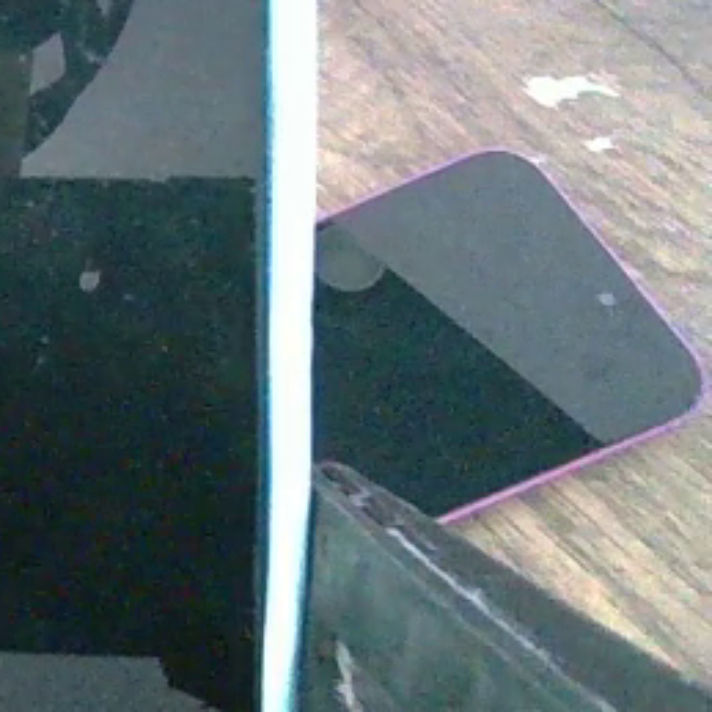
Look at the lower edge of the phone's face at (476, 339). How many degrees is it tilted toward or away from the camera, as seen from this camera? 17° toward
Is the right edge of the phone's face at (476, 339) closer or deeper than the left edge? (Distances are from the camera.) Deeper
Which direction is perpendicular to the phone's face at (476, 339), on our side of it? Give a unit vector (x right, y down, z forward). x=0.17, y=-0.27, z=-0.95
